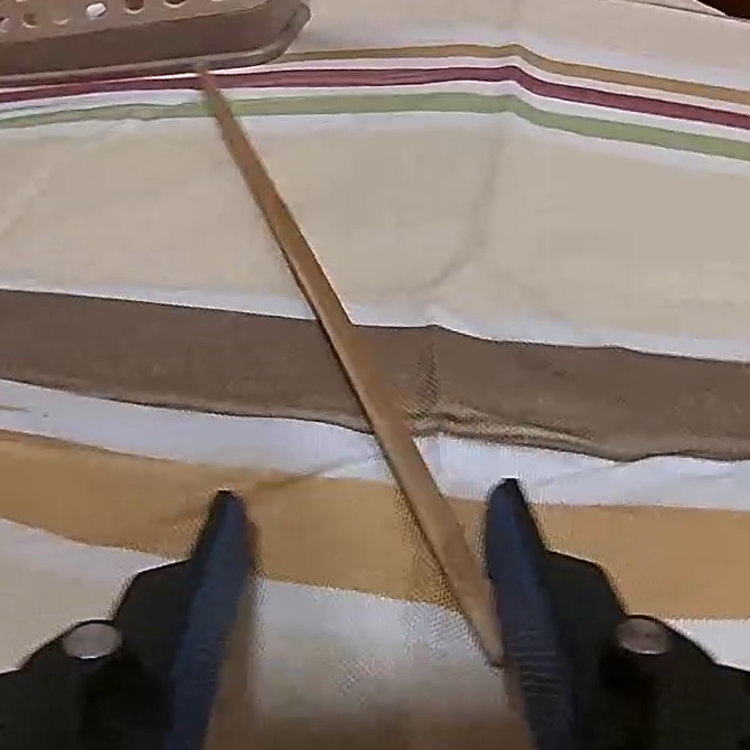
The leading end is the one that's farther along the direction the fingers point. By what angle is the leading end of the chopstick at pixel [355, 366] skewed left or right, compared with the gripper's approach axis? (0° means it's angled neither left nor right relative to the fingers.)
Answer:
Left by 25°
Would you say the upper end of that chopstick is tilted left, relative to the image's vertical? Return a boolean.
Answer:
True
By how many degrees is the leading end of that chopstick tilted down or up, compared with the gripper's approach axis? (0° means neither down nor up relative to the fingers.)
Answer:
Up by 32°
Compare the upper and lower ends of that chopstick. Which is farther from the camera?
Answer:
The upper end
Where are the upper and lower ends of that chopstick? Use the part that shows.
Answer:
[202, 71] and [510, 659]
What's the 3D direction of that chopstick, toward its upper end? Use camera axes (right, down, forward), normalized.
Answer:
x=-0.39, y=-0.71, z=0.59
